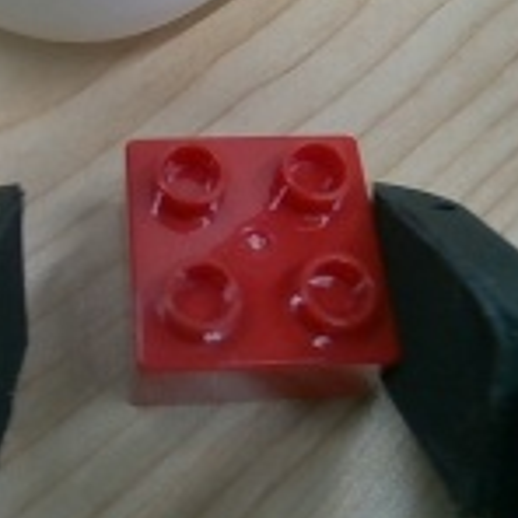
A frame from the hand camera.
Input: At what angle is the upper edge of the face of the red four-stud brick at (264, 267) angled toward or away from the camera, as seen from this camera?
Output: away by 22 deg
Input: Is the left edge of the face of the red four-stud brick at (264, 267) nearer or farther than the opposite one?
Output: nearer
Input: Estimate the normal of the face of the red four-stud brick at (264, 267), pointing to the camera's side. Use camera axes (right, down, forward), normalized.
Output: x=0.20, y=-0.37, z=-0.91
